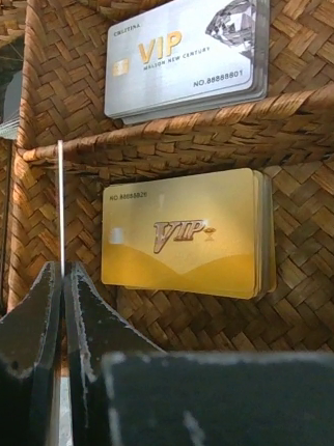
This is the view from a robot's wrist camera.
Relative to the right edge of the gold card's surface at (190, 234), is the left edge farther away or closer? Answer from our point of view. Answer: farther away
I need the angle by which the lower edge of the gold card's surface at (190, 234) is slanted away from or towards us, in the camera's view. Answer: 4 degrees towards
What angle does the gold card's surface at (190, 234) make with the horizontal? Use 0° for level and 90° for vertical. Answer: 1 degree
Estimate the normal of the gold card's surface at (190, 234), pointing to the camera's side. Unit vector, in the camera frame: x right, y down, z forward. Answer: (-0.54, -0.08, -0.84)
